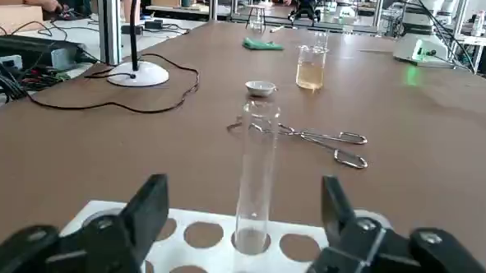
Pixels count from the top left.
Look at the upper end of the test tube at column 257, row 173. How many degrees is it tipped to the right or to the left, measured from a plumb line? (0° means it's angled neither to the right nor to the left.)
1° right.
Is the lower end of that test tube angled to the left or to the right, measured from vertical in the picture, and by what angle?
6° left.
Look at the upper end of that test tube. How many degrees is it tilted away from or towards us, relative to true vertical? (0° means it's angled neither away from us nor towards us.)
8° away.
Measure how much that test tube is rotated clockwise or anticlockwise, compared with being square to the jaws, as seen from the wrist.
6° clockwise.
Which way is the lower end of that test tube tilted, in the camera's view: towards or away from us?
Away.
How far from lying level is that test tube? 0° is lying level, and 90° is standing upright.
82°.
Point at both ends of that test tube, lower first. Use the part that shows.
column 249, row 254 and column 264, row 101
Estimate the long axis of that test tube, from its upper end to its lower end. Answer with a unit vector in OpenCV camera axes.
[-0.08, 0.94, 0.32]
